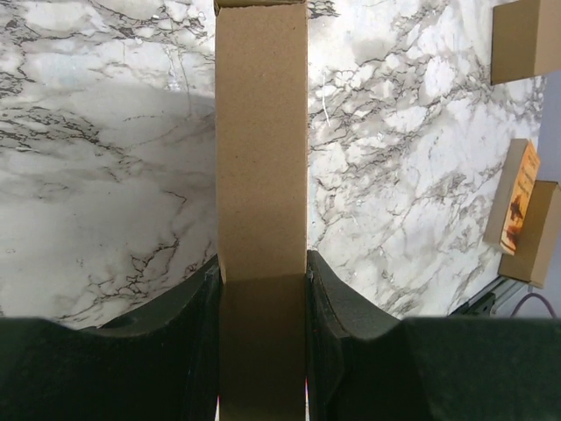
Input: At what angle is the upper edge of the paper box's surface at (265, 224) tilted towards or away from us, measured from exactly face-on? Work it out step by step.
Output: Normal (right, down, forward): [-0.01, 0.05, -1.00]
Result: towards by 6°
